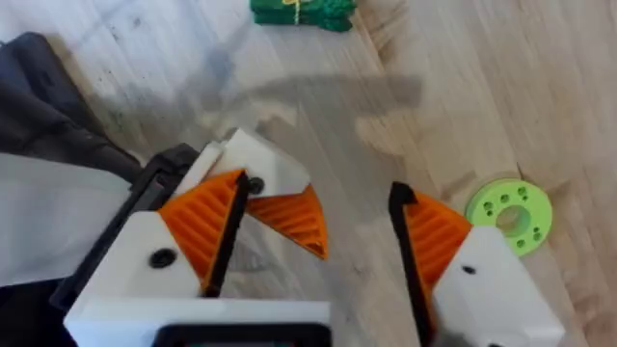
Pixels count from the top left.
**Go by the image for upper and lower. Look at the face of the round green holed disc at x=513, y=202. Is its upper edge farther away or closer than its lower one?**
closer

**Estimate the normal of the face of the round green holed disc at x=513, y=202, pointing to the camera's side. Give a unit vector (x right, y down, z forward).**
(0.00, 0.22, -0.98)

